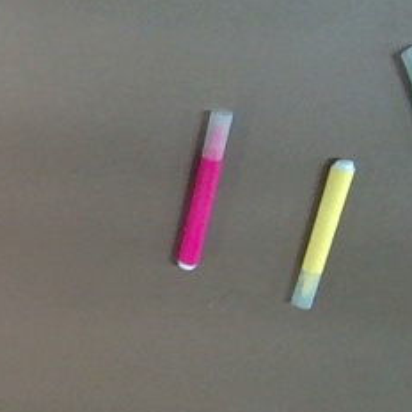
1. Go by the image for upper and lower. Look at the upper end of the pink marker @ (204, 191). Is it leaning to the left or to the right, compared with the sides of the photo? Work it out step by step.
Ends: upper (223, 110); lower (185, 269)
Result: To the right.
